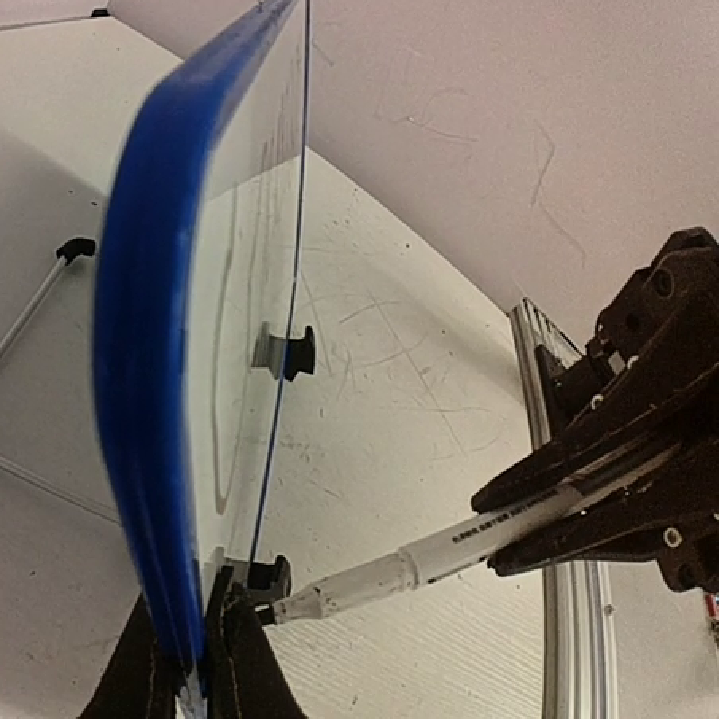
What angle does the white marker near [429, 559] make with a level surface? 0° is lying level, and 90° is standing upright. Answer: 36 degrees.
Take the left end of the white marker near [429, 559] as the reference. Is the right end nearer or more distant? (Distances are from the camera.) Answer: More distant.
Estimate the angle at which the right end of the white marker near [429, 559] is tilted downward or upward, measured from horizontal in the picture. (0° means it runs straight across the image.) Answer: Up by 22 degrees.
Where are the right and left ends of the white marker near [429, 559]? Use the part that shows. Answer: [580, 490] and [272, 612]
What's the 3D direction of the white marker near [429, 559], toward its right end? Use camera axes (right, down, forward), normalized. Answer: [0.92, -0.26, 0.30]
